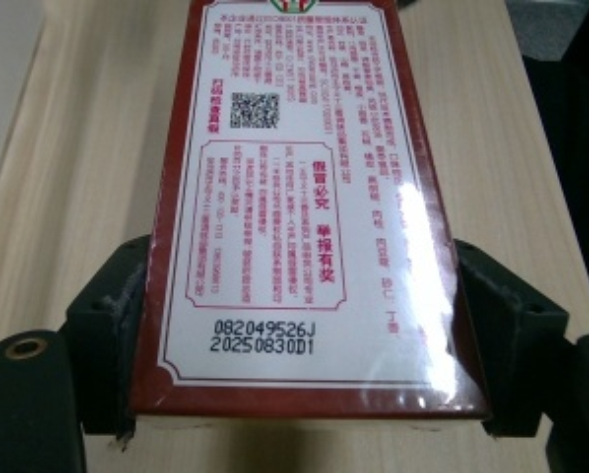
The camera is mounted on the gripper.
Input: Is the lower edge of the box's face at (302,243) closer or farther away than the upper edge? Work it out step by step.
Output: Normal (right, down, forward): x=0.09, y=-0.44, z=-0.90
Result: Closer
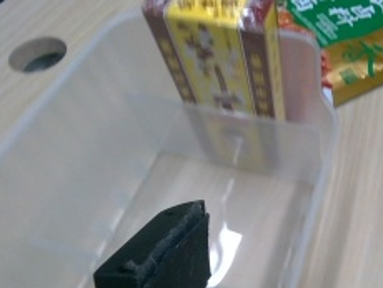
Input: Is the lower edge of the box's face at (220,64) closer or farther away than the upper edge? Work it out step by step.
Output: Normal (right, down, forward): x=-0.37, y=0.79, z=-0.48
Result: Farther away
